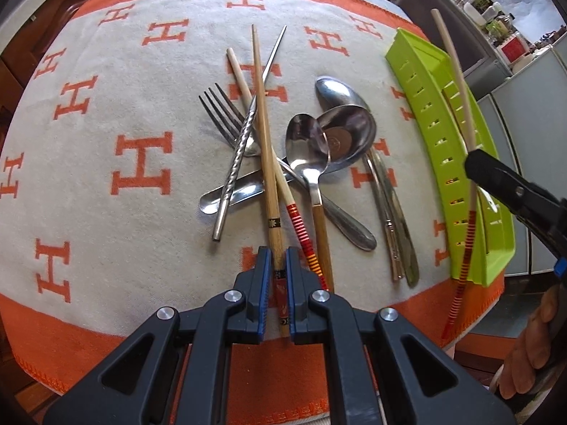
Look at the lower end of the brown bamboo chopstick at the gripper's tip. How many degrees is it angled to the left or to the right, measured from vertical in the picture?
right by 6 degrees
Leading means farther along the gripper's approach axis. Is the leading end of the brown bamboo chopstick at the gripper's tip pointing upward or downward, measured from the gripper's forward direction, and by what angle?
up by 61 degrees
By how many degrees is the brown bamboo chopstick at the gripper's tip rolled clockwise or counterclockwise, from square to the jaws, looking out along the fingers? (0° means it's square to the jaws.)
CCW by 8 degrees
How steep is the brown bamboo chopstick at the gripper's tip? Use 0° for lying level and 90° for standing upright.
1 degree
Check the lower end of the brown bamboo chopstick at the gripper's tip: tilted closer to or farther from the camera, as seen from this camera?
closer
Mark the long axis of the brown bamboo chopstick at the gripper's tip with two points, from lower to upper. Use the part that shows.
(x=287, y=335) and (x=254, y=24)
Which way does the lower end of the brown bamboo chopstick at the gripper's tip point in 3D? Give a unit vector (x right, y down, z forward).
[0.12, 0.98, -0.15]
